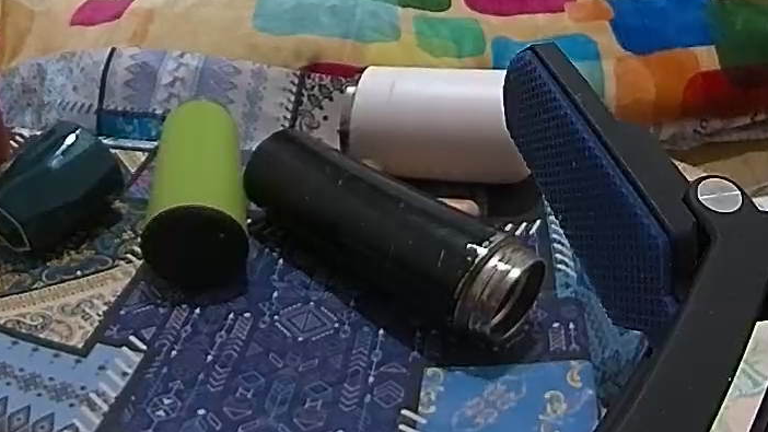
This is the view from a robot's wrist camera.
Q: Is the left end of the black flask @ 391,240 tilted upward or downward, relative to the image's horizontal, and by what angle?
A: Up by 33 deg
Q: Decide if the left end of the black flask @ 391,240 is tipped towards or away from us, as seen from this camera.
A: Away
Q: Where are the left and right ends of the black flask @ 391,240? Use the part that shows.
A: 256,148 and 529,323
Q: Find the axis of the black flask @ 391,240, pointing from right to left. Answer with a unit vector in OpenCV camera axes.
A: x=-0.70, y=-0.47, z=0.54
